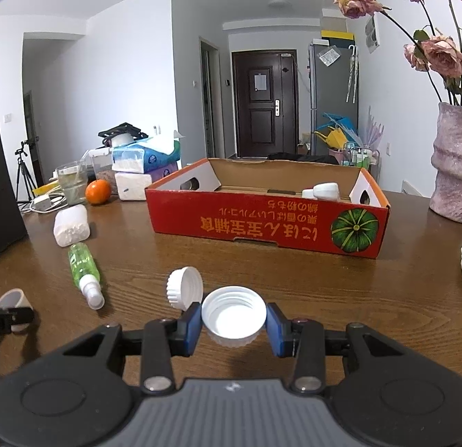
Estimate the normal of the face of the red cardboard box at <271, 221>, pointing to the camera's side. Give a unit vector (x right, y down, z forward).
(-0.32, 0.46, -0.83)
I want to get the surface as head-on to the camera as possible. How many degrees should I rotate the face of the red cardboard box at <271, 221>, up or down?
turn it up by 27 deg
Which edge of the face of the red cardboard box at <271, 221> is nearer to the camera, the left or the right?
right
